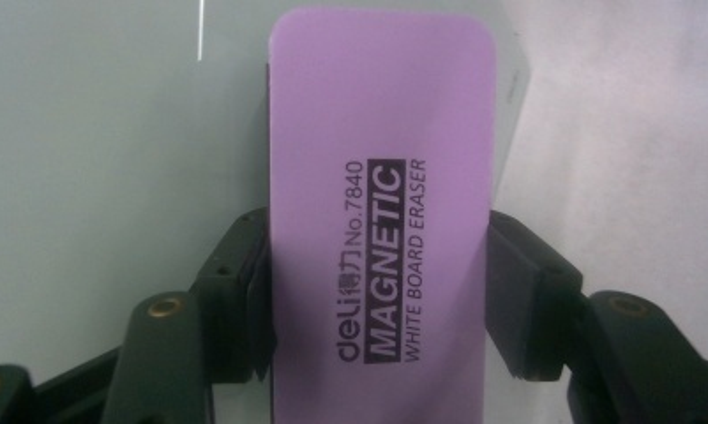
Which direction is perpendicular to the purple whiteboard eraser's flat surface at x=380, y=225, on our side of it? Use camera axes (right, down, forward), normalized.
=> [0.12, 0.05, -0.99]
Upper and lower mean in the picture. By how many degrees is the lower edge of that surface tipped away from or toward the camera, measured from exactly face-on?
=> 5 degrees away
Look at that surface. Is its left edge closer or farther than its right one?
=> Closer
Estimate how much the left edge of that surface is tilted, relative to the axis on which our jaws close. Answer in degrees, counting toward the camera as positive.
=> 4
